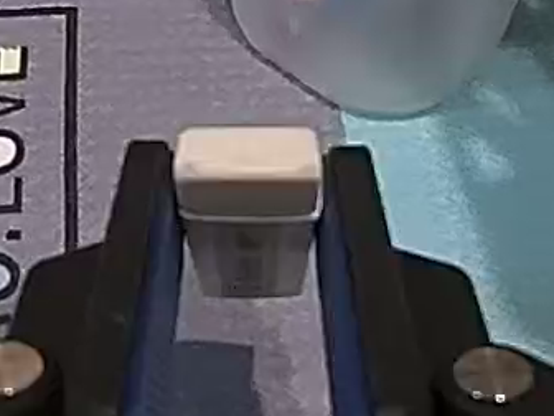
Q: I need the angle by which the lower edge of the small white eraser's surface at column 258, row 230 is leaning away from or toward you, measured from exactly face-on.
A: Away by 55°
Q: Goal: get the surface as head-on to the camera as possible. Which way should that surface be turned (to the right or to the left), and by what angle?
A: Turn it right by 2°
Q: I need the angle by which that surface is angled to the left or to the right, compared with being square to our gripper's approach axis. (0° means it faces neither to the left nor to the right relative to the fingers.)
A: Left by 2°
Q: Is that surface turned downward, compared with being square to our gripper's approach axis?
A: Yes
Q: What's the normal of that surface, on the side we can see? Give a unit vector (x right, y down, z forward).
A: [-0.01, 0.80, -0.59]
